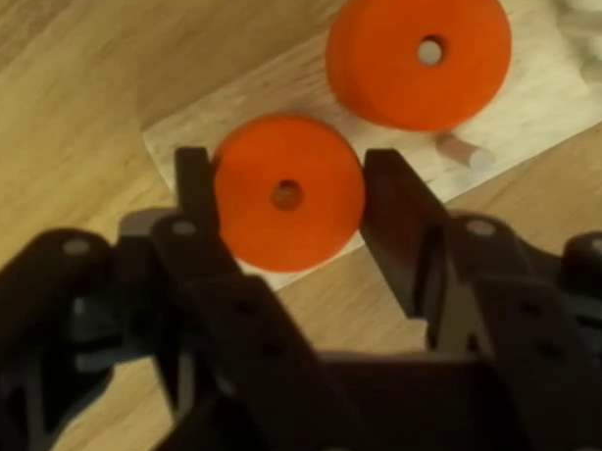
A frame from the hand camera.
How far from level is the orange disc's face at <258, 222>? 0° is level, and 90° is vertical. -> 9 degrees
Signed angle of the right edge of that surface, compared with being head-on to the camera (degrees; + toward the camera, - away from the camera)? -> -6
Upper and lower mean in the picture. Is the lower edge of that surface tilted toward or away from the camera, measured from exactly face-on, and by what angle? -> 7 degrees away
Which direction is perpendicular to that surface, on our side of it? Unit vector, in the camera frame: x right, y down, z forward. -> (0.16, 0.13, -0.98)
